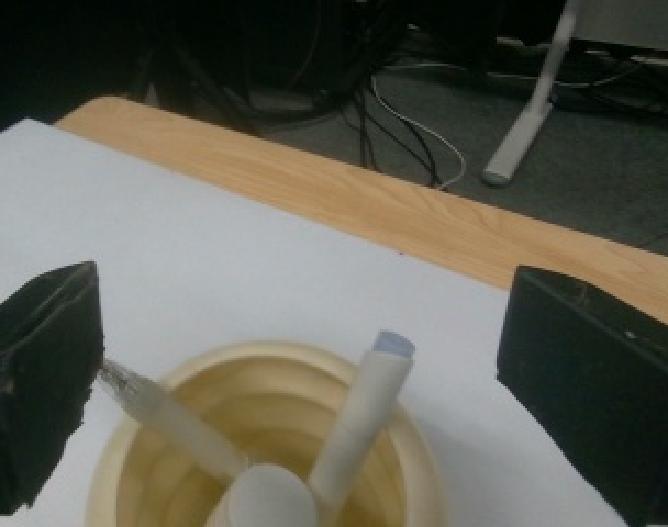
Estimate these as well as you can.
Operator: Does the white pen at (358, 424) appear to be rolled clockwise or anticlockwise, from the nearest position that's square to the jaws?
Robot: Clockwise
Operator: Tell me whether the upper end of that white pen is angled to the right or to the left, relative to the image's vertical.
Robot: To the right
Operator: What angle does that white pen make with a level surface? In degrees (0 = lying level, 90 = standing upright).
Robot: 50 degrees
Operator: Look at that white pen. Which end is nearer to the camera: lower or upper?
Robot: The upper end
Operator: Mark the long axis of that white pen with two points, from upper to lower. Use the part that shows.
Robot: (400, 335) and (312, 520)
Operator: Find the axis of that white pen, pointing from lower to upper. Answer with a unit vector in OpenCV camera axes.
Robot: x=0.37, y=-0.91, z=-0.19
